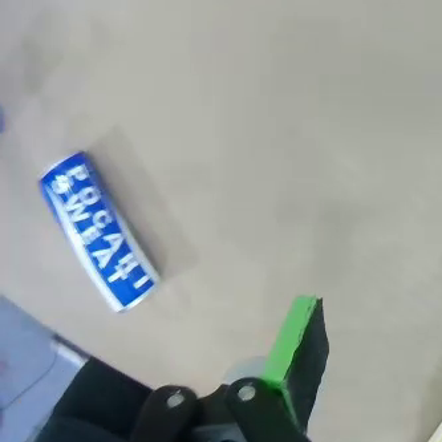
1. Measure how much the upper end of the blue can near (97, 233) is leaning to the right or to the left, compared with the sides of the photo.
29 degrees to the left.
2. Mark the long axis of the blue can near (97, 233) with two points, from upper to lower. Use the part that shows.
(60, 161) and (139, 302)
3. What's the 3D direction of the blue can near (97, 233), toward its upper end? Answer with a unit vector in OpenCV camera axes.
x=-0.51, y=-0.86, z=-0.07
